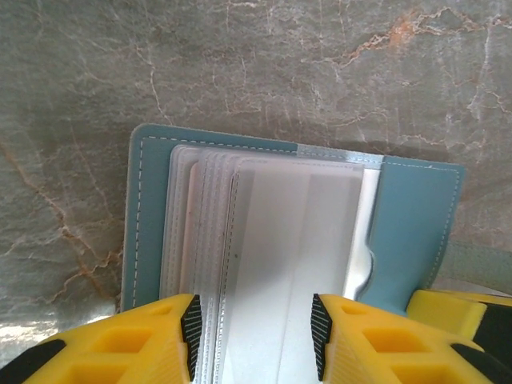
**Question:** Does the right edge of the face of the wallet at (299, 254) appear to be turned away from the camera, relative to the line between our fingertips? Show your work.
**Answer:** Normal (right, down, forward): [0.46, 0.22, -0.86]
Line between the fingertips: [1.00, -0.02, -0.01]
Result: yes

